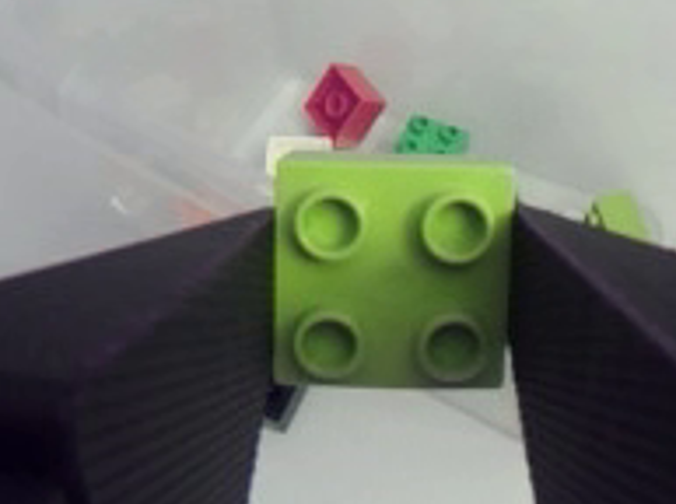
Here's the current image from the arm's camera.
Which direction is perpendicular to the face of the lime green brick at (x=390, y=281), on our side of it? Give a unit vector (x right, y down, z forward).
x=-0.06, y=0.24, z=-0.97
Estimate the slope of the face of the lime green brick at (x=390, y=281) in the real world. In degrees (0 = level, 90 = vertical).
42 degrees
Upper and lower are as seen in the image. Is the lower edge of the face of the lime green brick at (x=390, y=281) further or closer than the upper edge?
further
